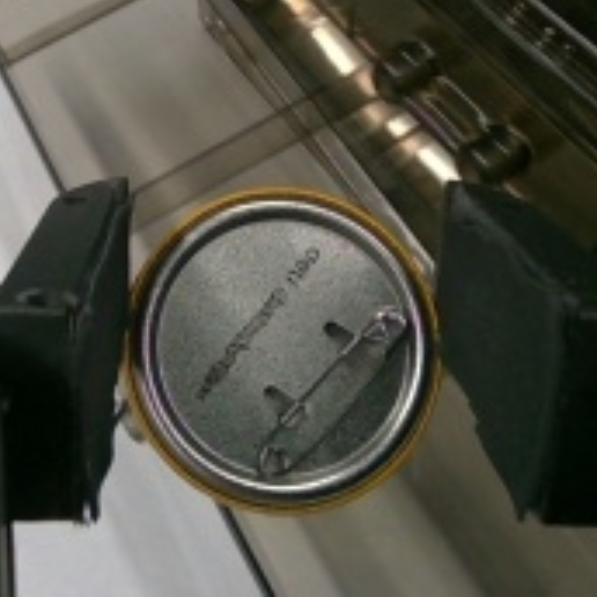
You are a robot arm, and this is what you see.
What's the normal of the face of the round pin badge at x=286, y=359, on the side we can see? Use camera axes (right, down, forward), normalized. (0.09, -0.15, -0.98)
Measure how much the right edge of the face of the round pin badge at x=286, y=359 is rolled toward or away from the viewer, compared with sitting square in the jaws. 2 deg toward.
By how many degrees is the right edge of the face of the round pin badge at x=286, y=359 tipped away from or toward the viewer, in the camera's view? 4 deg away.
